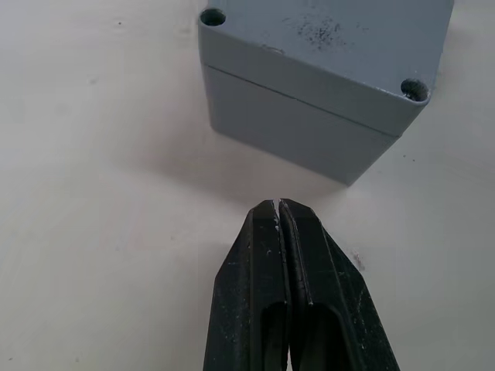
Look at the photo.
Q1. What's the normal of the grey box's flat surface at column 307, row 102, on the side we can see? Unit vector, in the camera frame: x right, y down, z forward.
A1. x=-0.36, y=0.84, z=-0.41

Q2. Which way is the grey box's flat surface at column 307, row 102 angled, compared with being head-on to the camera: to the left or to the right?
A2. left

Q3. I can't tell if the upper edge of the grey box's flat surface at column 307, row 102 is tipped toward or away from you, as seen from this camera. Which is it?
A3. toward

